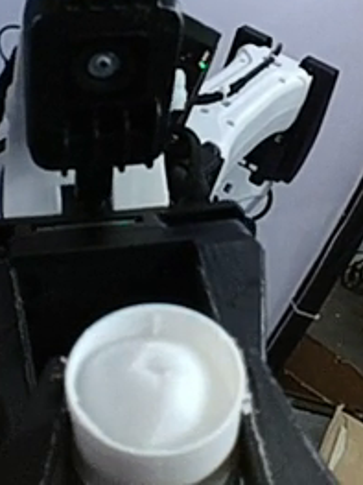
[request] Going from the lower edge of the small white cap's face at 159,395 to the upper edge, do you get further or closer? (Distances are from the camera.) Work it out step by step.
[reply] Normal (right, down, forward): [0.05, -0.38, -0.92]
Result: further
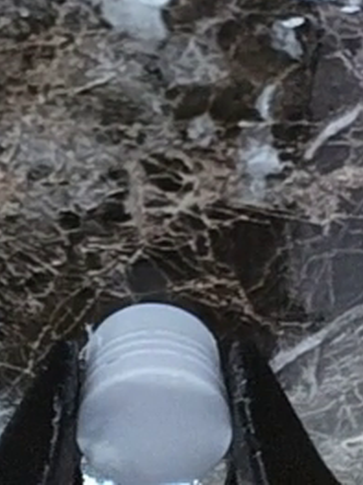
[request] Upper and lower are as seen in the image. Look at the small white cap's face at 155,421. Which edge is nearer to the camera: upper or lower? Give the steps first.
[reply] Normal (right, down, forward): [0.07, 0.21, -0.97]
Result: upper
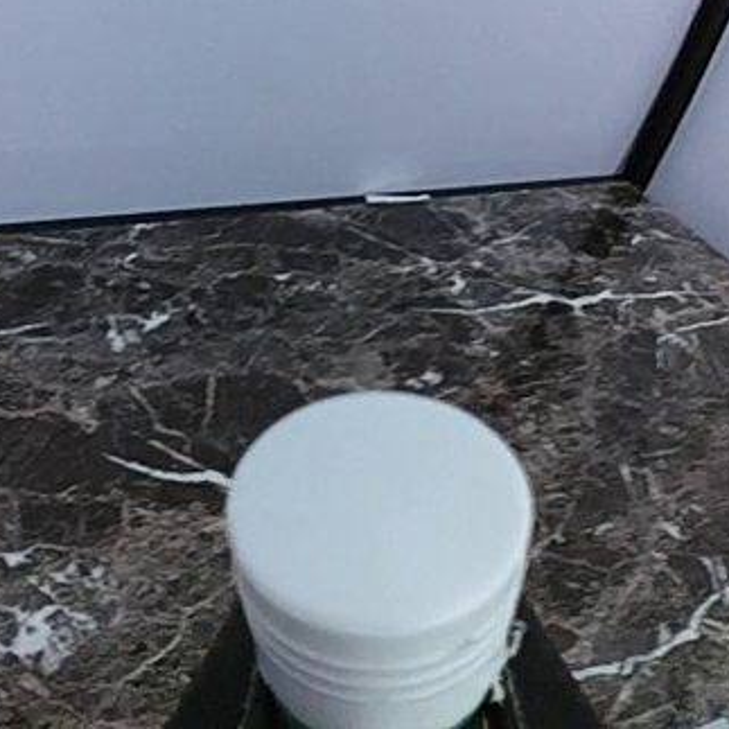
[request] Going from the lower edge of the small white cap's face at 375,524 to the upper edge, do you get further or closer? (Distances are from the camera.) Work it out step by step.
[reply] Normal (right, down, forward): [-0.01, -0.67, -0.74]
Result: further
